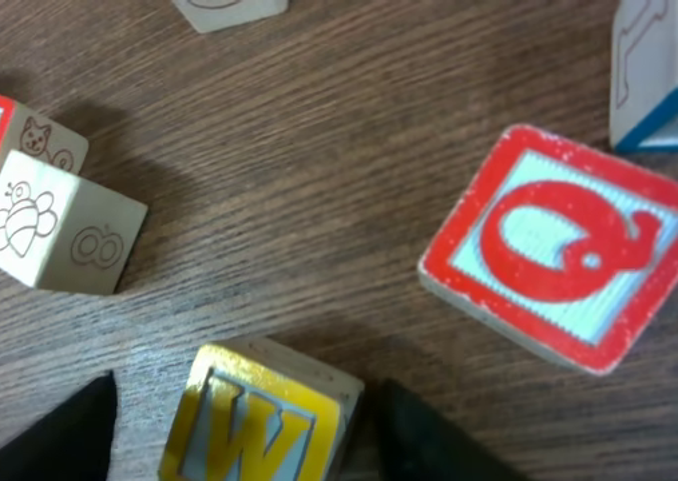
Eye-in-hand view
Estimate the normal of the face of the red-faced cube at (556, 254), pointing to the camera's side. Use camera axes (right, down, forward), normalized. [-0.18, -0.17, -0.97]
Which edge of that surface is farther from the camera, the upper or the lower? The upper edge.
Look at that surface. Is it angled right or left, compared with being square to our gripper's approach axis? Left.
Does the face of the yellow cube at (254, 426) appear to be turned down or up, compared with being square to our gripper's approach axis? Up.
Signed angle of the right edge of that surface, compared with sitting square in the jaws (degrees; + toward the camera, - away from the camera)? 20
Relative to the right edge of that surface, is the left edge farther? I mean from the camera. Yes.
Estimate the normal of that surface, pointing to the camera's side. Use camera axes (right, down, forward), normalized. [-0.15, -0.19, -0.97]
